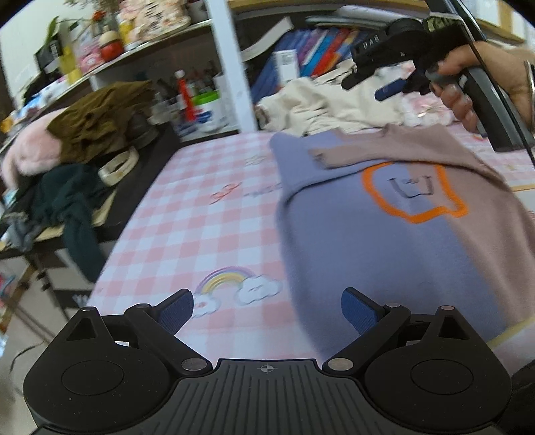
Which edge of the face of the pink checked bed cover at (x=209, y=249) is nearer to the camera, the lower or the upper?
Lower
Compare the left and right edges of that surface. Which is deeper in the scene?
Left
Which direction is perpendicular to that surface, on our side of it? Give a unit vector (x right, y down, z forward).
x=-0.18, y=-0.76, z=-0.63
